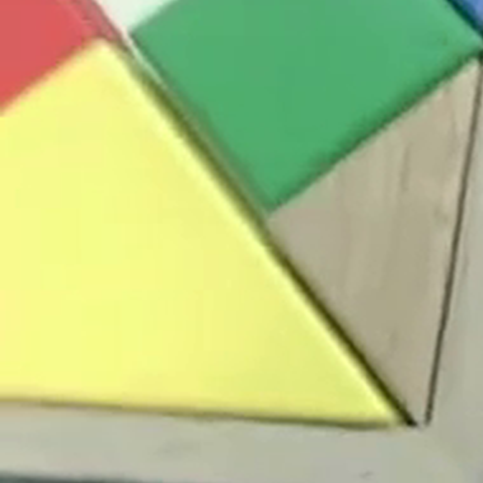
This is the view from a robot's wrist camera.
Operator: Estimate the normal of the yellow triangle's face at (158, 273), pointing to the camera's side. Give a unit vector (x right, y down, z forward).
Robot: (-0.49, -0.23, -0.84)
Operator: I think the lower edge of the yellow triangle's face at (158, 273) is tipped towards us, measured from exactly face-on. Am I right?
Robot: Yes
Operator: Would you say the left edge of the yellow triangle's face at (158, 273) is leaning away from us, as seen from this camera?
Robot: Yes
